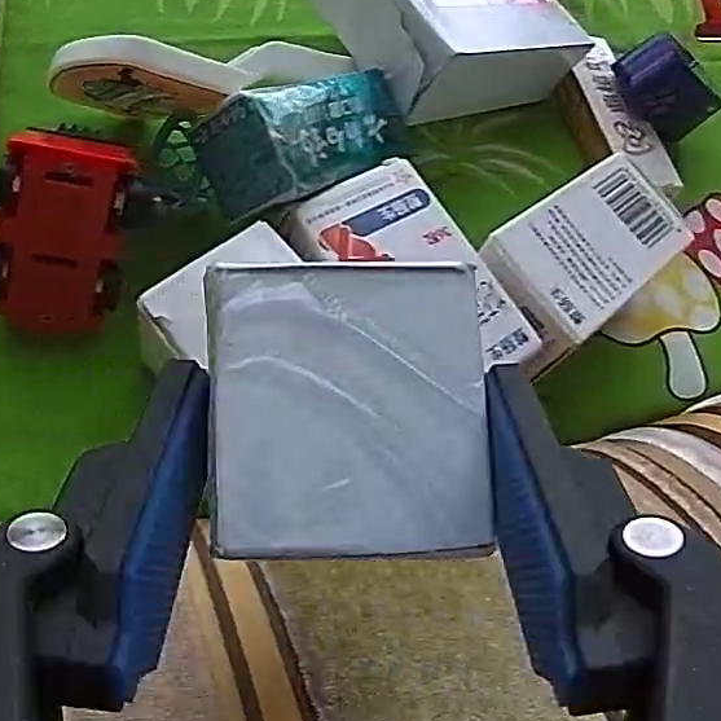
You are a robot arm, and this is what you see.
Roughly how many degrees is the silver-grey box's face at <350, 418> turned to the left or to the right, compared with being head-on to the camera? 4° to the right
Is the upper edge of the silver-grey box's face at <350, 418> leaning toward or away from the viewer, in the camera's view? away from the viewer
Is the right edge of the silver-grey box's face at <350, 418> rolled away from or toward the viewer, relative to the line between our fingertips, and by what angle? 2° away from the viewer
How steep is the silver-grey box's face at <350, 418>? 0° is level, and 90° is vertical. 15°
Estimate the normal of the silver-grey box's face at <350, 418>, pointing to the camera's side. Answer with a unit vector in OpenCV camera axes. (0.08, -0.23, -0.97)
